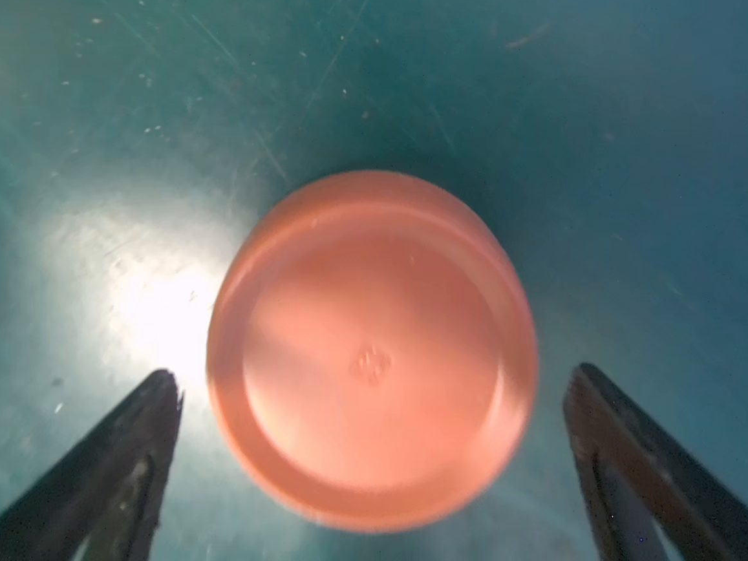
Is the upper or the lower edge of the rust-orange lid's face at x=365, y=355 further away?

the lower edge

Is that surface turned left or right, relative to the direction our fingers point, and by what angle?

left by 1°

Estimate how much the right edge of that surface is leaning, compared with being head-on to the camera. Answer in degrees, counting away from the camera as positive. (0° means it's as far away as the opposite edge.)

-1

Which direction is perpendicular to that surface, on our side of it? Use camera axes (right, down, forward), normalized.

x=0.00, y=0.39, z=-0.92

